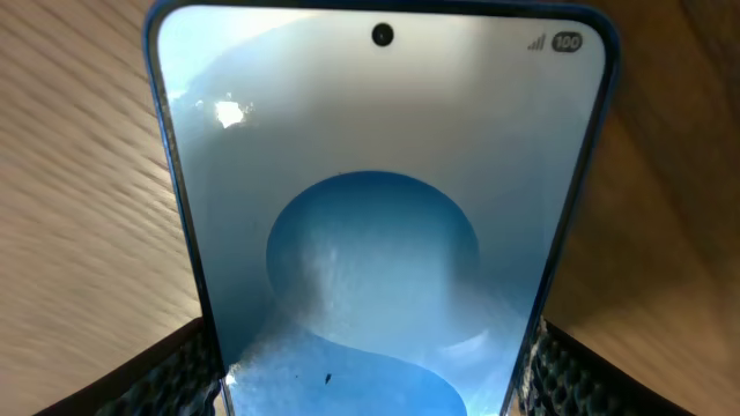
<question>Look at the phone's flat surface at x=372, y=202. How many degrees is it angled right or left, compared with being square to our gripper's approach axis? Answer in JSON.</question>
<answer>{"direction": "none", "degrees": 0}</answer>
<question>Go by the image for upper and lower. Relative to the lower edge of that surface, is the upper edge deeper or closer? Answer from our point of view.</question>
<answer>Closer</answer>
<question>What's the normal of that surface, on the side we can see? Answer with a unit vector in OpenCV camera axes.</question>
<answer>(-0.01, 0.37, -0.93)</answer>
